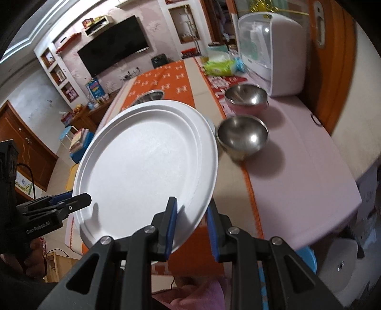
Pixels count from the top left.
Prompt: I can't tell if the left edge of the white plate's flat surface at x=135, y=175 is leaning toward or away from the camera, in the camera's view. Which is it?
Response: Away from the camera

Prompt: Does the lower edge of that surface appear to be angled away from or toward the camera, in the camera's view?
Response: Toward the camera

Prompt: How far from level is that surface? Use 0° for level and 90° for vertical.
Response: 11°

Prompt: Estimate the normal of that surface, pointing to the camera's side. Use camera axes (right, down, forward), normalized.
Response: [-0.33, -0.44, -0.84]

